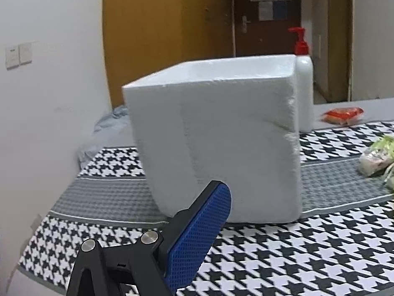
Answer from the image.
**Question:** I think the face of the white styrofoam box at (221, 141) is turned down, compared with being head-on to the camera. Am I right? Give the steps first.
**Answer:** Normal (right, down, forward): [-0.34, 0.45, -0.83]
Result: yes

